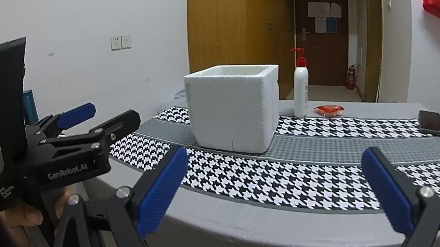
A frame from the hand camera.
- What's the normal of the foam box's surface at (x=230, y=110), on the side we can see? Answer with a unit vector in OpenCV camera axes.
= x=-0.40, y=0.38, z=-0.84
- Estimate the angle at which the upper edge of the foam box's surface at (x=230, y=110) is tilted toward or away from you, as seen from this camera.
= 20° toward
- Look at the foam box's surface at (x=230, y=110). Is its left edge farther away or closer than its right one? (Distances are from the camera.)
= Farther away
